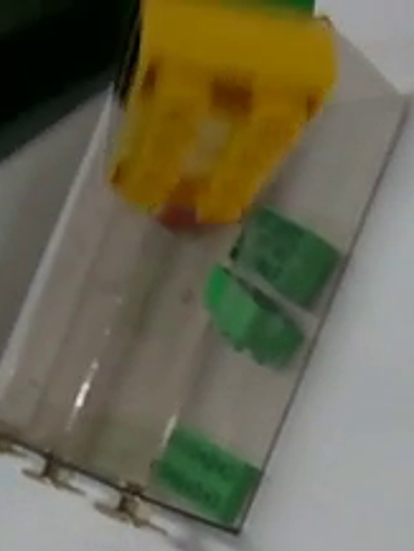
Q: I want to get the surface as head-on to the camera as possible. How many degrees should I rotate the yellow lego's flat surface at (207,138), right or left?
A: 0 degrees.
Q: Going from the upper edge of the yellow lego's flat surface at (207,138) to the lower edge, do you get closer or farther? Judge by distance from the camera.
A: Farther.
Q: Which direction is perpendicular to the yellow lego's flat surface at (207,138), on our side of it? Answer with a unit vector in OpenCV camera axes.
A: x=0.01, y=0.88, z=-0.48
